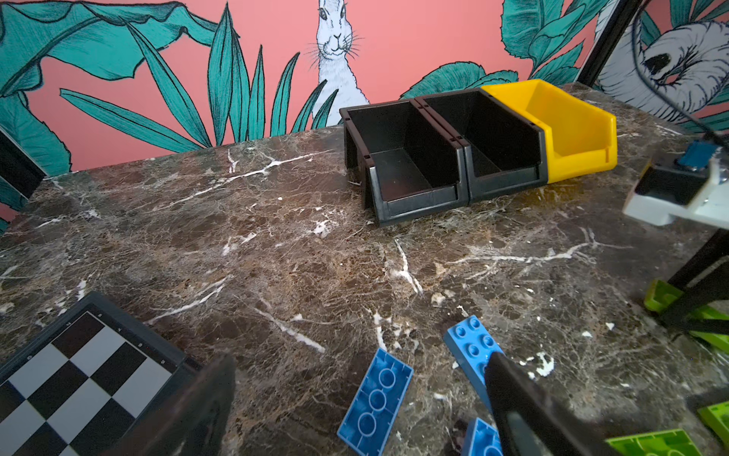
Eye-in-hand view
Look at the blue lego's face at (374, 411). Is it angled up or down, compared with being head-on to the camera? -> up
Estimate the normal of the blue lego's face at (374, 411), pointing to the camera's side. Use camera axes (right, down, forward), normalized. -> [0.00, -0.71, -0.71]
